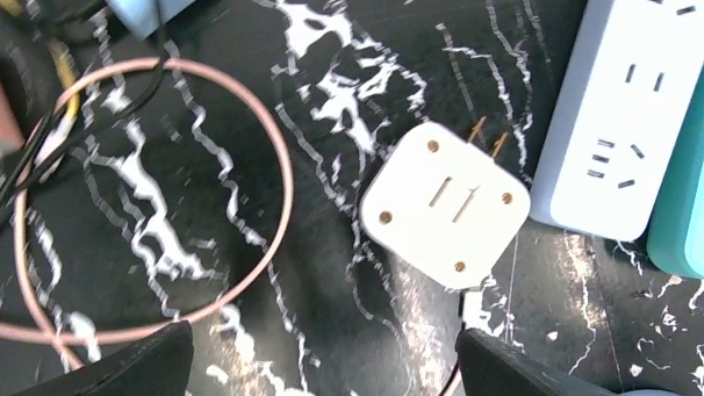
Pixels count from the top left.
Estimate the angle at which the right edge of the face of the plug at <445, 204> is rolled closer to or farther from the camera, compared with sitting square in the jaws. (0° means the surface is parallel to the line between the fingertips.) 2° farther
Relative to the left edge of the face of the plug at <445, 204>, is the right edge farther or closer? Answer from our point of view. farther
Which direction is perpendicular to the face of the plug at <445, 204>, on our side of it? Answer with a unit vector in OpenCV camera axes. (0.08, -0.01, -1.00)
